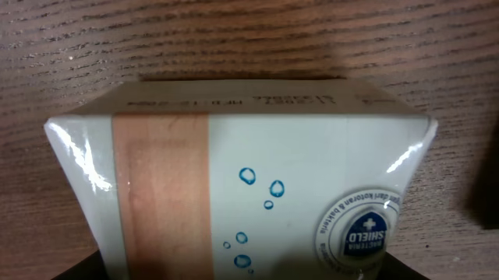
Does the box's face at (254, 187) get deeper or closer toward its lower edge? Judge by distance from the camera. deeper
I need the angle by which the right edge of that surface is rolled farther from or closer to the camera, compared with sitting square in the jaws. 0 deg
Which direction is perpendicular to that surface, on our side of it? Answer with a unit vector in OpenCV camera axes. x=0.00, y=0.30, z=-0.95
